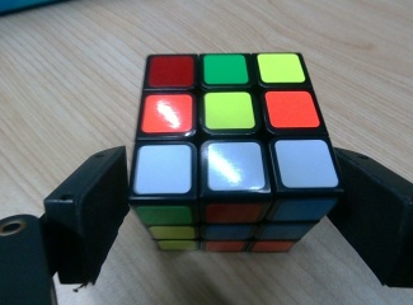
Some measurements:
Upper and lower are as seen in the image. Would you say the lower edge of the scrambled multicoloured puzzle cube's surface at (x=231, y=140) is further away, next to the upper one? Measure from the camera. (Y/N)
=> N
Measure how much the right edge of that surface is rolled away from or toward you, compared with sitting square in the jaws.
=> toward by 2°
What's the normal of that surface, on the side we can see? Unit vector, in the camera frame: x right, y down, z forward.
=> (0.00, -0.46, -0.89)
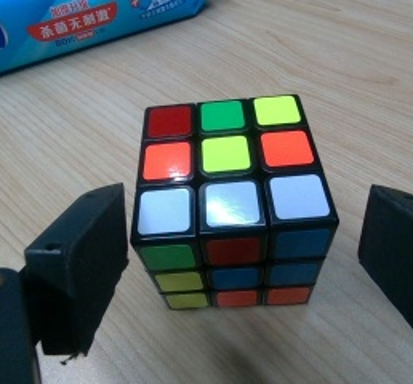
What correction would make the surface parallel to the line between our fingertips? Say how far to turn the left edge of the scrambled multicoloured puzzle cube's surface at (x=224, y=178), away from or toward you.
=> turn it toward me by 8°
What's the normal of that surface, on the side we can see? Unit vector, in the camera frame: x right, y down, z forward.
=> (-0.14, -0.56, -0.82)
